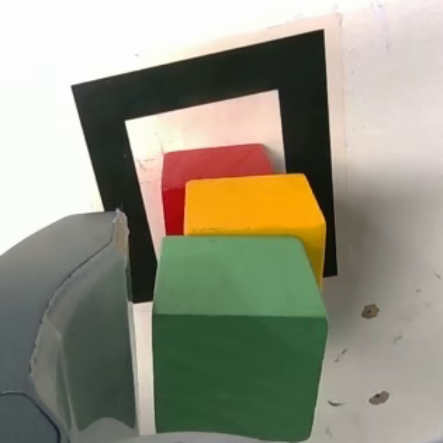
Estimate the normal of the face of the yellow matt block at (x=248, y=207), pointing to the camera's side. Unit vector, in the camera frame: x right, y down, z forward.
[-0.02, -0.89, -0.46]
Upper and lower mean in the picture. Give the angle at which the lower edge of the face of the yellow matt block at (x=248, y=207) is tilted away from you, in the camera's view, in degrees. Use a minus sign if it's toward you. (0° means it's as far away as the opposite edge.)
-64
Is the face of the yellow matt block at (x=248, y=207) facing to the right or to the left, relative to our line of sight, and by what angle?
0°
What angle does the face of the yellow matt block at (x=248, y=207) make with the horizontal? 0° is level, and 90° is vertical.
88°
